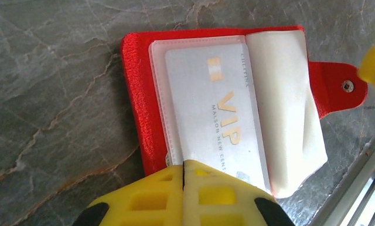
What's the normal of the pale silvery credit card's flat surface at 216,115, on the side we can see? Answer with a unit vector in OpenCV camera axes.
[0.59, -0.01, -0.81]
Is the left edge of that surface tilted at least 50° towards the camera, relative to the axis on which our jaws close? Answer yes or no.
No
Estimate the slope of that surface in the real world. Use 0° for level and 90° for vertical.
1°
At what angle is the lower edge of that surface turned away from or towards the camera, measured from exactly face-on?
0°
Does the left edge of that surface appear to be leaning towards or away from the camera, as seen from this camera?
Towards
